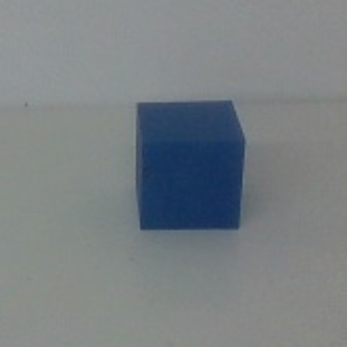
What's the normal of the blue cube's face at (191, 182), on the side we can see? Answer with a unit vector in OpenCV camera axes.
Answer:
x=0.08, y=0.52, z=-0.85
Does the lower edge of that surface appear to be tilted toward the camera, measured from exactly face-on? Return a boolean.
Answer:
false
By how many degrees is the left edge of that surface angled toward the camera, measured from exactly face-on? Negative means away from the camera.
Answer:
7
